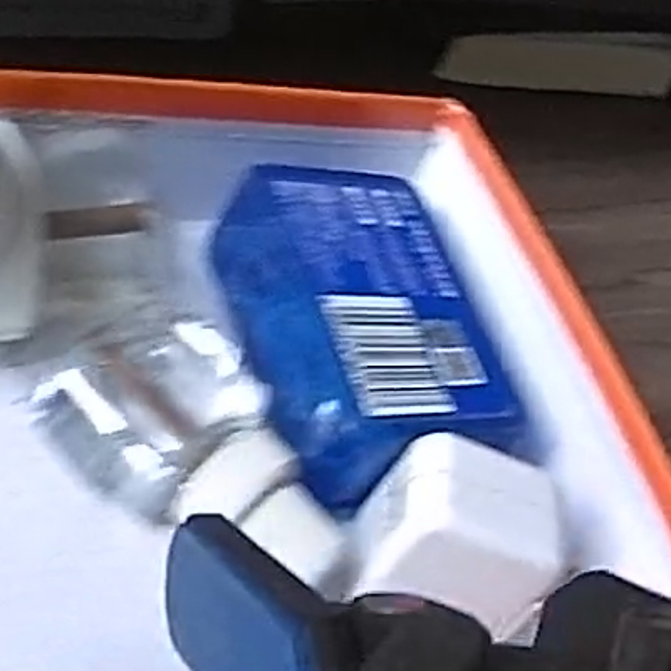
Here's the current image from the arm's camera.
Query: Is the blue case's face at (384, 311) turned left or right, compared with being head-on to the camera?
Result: right
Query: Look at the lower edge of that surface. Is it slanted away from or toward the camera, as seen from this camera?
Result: toward
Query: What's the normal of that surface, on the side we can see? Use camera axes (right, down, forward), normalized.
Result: x=0.44, y=-0.60, z=-0.67
